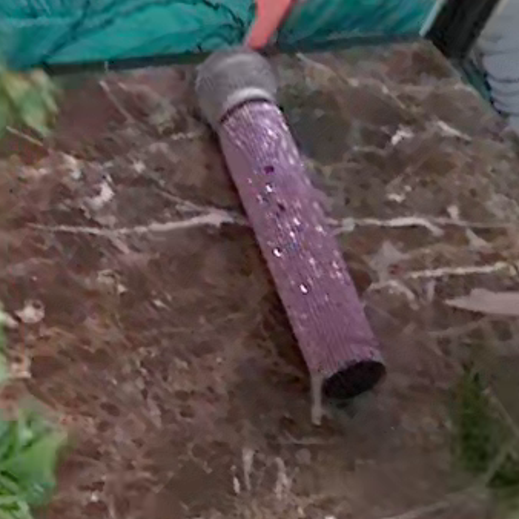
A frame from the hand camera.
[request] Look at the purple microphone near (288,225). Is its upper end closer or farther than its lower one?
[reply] farther
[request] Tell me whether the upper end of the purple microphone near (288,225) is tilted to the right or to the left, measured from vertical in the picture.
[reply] left
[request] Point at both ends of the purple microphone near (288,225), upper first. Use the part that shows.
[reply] (217,52) and (359,396)
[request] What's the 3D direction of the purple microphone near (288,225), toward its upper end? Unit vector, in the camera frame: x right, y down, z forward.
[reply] (-0.31, -0.75, 0.59)
